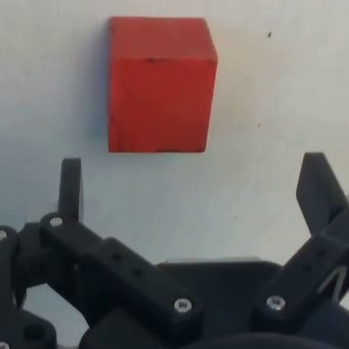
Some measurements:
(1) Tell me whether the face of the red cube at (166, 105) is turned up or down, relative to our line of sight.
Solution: Down
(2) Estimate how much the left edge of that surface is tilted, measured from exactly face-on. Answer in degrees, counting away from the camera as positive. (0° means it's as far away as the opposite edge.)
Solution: -5
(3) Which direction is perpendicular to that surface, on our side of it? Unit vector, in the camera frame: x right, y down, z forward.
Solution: [0.09, 0.56, -0.83]
